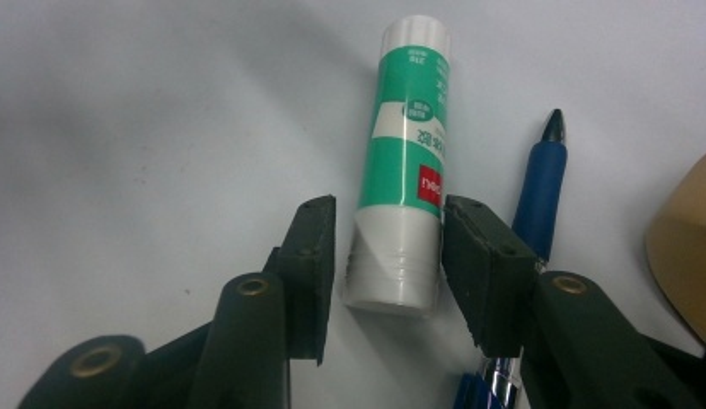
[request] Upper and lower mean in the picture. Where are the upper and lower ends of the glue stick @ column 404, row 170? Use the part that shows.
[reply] column 420, row 15 and column 390, row 313
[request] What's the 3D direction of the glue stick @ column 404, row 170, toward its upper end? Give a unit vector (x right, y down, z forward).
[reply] [0.14, -0.93, 0.35]
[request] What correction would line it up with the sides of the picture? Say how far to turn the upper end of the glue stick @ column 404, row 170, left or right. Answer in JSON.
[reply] {"turn": "left", "degrees": 6}
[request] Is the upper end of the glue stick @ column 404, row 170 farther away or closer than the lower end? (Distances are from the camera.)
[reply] Farther away
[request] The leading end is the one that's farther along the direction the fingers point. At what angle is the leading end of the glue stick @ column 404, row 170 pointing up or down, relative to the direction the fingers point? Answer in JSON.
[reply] {"direction": "up", "degrees": 51}
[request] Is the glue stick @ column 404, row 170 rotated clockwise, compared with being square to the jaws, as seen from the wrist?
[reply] Yes
